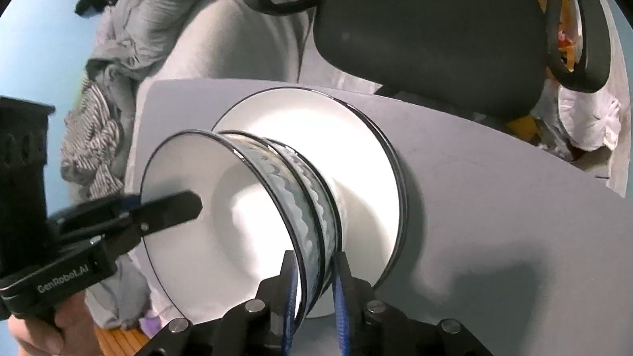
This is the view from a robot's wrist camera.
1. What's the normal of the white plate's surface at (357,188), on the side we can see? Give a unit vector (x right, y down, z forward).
(-0.37, -0.01, -0.93)
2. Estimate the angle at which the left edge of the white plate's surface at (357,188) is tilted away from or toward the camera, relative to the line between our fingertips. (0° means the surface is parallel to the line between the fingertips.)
away from the camera by 23°
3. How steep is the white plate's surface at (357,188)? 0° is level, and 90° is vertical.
5°
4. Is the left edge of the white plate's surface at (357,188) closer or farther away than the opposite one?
farther away
